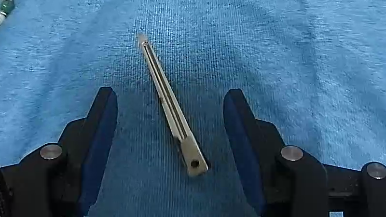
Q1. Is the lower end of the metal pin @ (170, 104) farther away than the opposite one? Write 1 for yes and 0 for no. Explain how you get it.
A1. Ends: lower (200, 174); upper (141, 32)
Axis, upper to lower (right, down, forward): [0.38, 0.84, -0.37]
Result: 0

